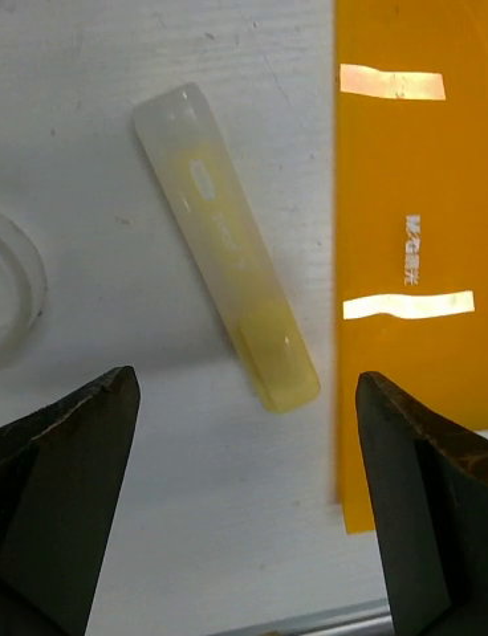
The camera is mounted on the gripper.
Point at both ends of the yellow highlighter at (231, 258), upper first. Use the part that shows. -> (160, 96) and (296, 408)
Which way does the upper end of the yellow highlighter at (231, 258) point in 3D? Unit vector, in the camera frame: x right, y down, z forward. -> (-0.39, -0.88, -0.26)
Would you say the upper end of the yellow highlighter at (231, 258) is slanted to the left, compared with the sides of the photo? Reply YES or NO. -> YES
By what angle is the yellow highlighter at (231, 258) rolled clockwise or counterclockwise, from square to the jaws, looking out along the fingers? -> Counterclockwise by 26 degrees.
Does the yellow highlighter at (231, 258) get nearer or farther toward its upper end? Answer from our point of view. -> Nearer.
